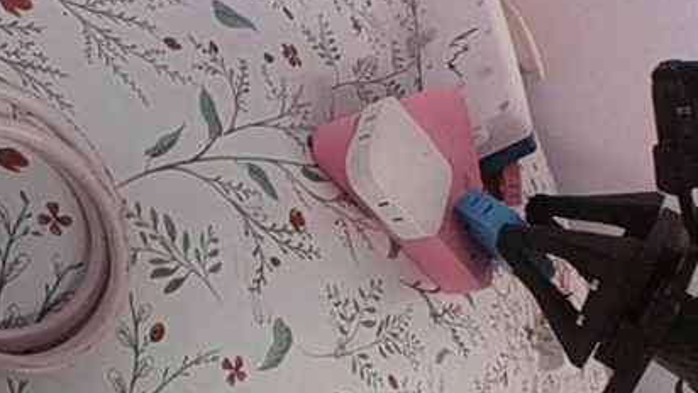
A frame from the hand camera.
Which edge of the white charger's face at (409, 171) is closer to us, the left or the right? left
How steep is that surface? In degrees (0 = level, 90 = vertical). 12 deg
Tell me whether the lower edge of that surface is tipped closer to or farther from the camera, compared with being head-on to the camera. closer
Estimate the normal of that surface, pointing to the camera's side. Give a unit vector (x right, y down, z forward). (0.73, -0.19, -0.65)
